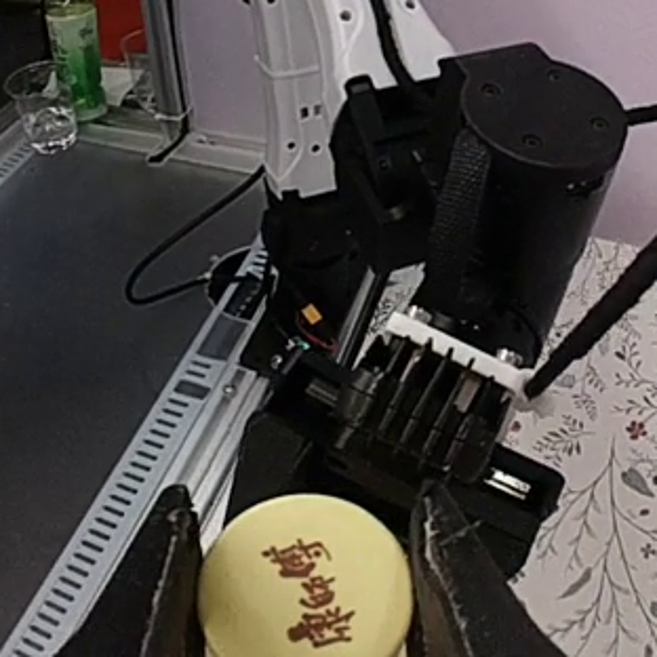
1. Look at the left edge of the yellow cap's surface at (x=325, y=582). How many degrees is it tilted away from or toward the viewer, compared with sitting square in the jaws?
toward by 3°
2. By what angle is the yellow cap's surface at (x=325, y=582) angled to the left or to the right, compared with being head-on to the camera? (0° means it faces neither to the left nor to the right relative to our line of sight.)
right by 4°
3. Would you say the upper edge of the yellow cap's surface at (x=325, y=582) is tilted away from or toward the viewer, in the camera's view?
away
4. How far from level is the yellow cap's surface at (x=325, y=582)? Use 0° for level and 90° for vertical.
13°
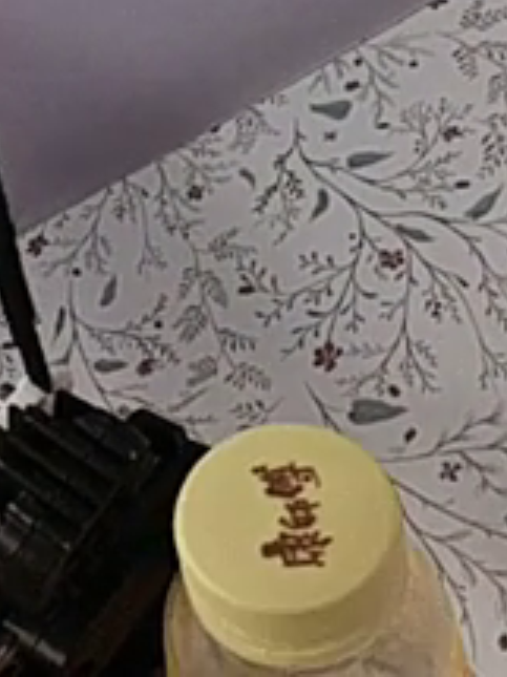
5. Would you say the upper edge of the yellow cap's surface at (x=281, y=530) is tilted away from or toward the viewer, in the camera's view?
away
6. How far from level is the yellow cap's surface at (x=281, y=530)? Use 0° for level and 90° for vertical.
16°
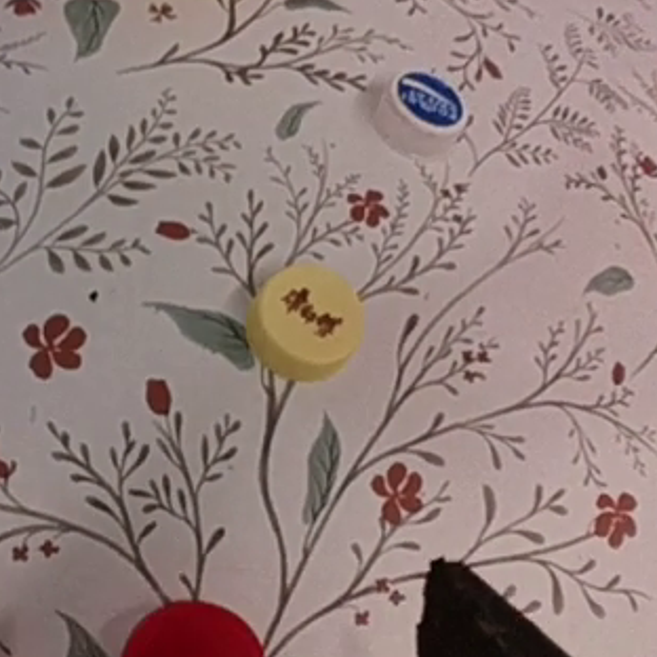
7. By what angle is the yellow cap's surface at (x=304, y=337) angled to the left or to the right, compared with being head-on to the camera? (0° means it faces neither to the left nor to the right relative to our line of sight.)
right by 17°
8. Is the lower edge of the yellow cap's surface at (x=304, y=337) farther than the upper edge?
no
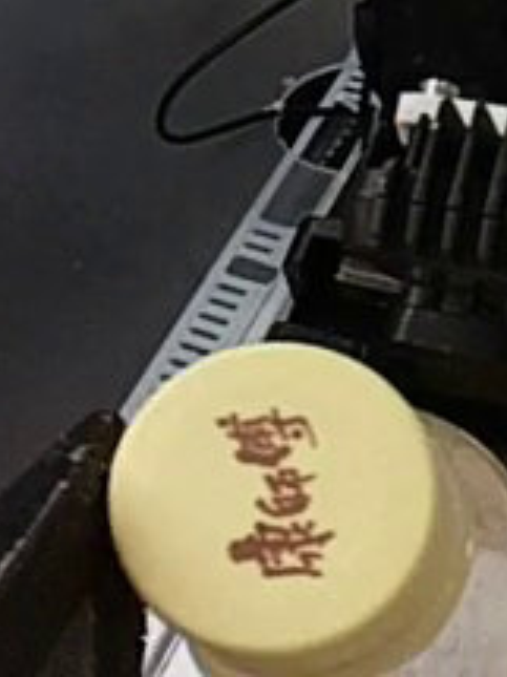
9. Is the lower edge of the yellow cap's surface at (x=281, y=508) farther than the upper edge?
no
